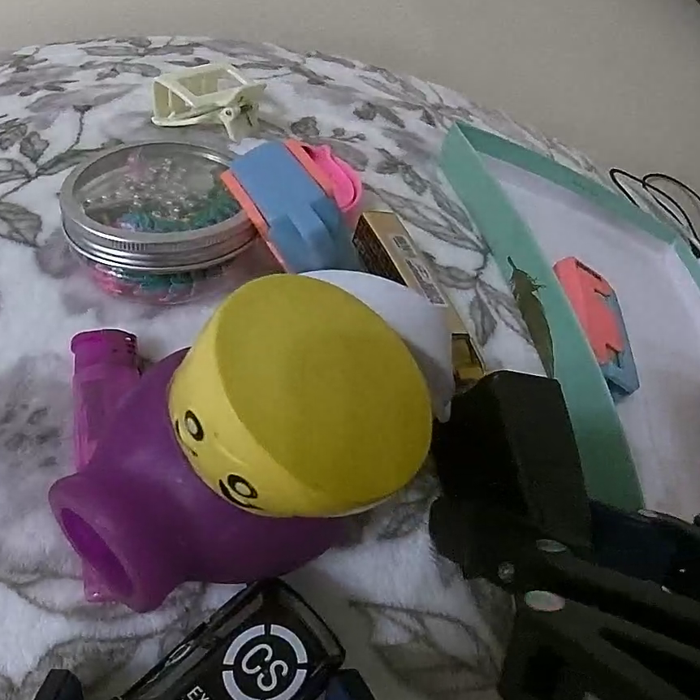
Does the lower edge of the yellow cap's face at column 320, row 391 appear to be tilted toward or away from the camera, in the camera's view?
toward
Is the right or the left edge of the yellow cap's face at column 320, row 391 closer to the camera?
left
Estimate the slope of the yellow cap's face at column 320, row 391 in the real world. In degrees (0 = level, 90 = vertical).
16°
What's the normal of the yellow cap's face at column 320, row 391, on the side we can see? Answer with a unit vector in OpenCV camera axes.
[0.55, -0.47, -0.69]
